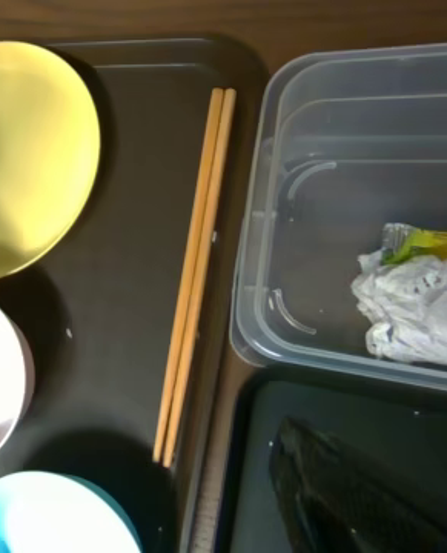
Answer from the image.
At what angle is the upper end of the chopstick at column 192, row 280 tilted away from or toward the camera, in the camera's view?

9 degrees away

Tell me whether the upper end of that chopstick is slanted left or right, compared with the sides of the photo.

right

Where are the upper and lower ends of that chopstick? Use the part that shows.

column 223, row 89 and column 161, row 466

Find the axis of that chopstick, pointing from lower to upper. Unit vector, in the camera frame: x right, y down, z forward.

[0.15, -0.98, 0.15]

